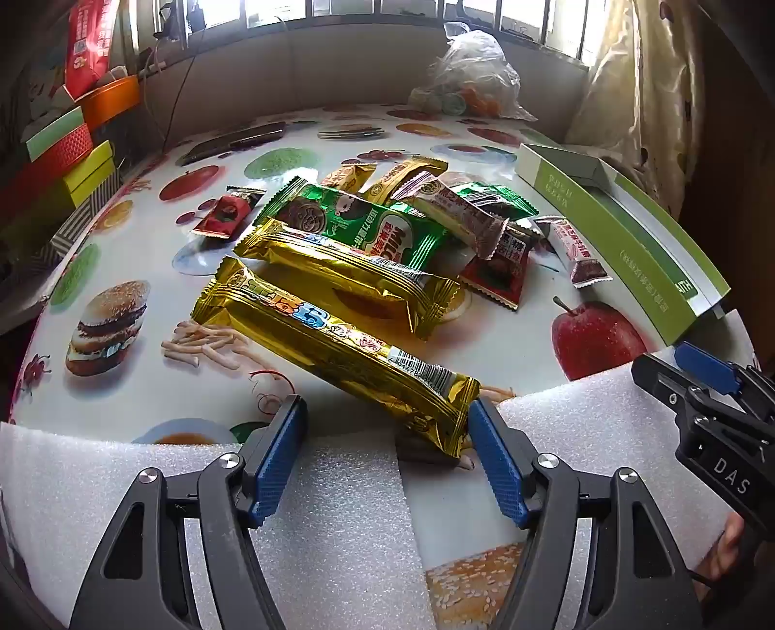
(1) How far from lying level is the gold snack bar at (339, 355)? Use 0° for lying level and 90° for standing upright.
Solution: 14 degrees.
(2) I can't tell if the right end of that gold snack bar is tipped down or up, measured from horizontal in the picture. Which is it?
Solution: Down.
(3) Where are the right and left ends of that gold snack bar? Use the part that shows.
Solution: (476, 422) and (207, 281)
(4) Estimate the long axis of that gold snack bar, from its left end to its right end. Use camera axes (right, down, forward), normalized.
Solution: (0.89, 0.45, -0.02)
